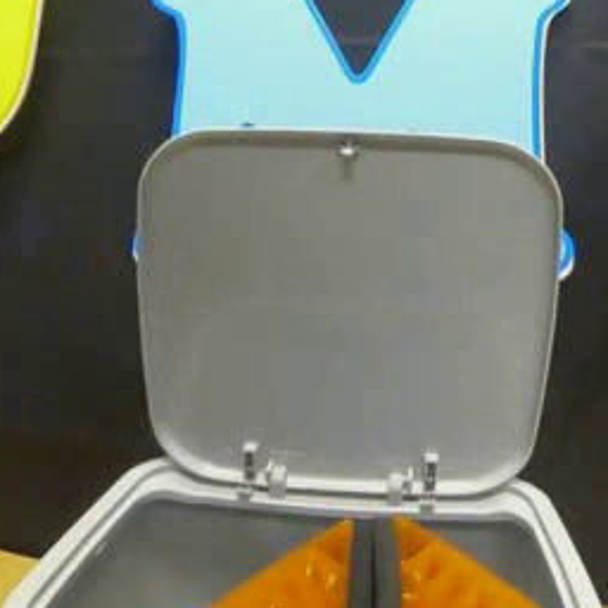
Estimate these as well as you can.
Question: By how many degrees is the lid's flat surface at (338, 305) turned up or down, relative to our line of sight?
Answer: 24 degrees down

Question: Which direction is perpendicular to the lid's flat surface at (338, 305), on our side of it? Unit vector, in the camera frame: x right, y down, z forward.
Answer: x=-0.10, y=0.40, z=-0.91

